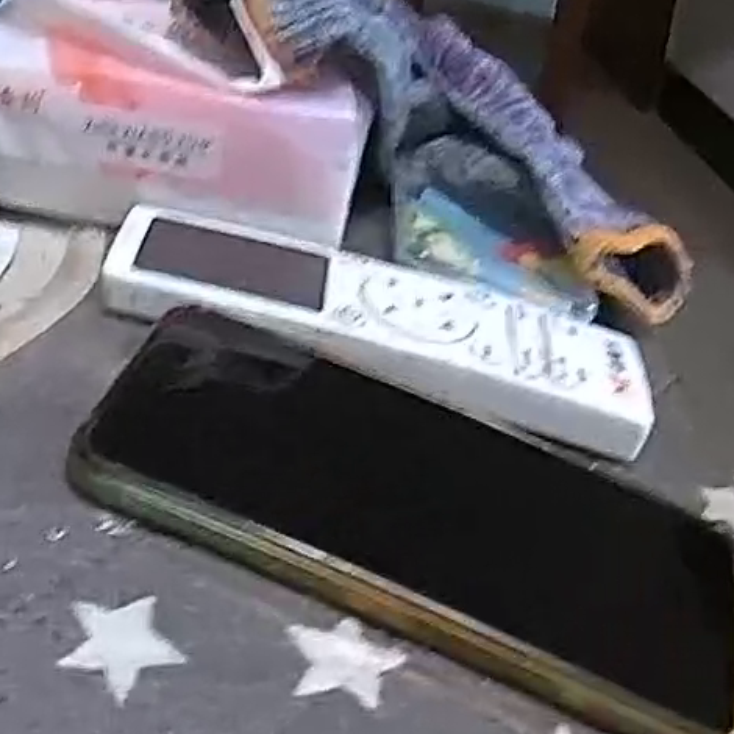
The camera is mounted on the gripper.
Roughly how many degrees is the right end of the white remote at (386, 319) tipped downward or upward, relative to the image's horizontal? 18 degrees down.
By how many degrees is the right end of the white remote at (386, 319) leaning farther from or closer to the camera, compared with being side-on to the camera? 2 degrees farther.
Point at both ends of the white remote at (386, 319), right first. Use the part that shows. (654, 416) and (109, 239)
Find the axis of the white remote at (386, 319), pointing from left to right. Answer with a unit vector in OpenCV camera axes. (0.96, 0.28, 0.03)
